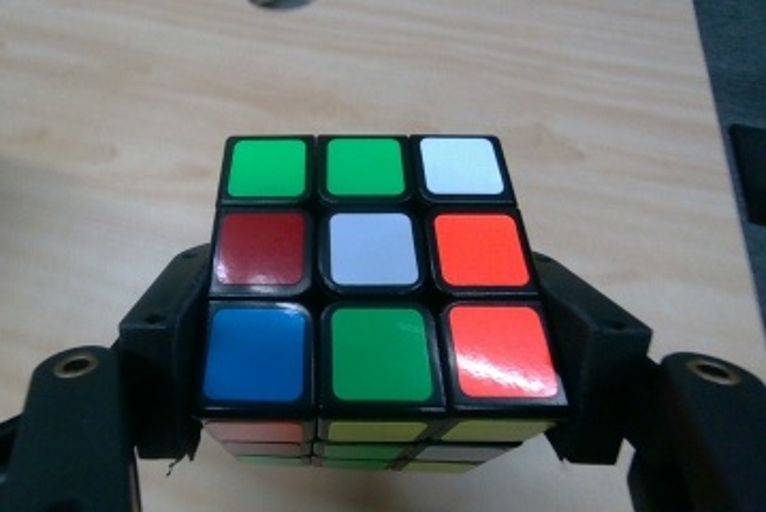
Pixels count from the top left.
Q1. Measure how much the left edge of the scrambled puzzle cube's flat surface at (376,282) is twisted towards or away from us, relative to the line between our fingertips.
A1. 2° away

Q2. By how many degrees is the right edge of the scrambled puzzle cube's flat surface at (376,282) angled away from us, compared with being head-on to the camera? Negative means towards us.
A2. 6

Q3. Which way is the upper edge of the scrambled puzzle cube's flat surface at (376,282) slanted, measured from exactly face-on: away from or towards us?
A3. Away

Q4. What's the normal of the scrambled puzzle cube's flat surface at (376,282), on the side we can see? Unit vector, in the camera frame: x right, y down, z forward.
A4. [0.11, -0.48, -0.87]

